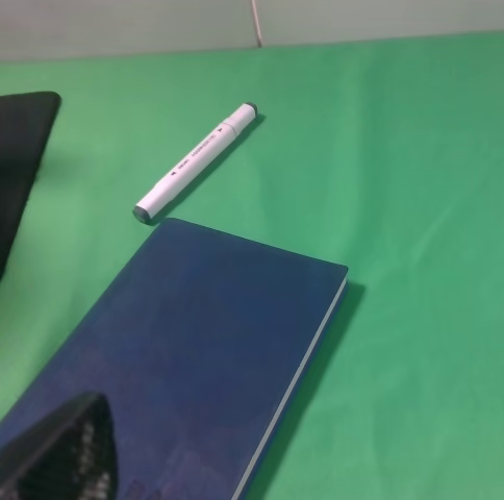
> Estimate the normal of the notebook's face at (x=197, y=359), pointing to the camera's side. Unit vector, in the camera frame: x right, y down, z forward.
(-0.17, -0.64, -0.75)
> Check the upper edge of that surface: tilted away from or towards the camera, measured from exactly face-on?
Away from the camera
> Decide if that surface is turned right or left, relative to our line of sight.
Left
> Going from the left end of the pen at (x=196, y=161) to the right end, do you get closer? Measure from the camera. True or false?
False
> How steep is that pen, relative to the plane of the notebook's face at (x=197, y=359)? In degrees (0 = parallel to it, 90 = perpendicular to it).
1 degree
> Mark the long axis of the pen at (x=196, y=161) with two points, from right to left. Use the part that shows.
(x=254, y=106) and (x=136, y=217)
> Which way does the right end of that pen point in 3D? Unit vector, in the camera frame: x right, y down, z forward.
(0.58, -0.67, 0.46)
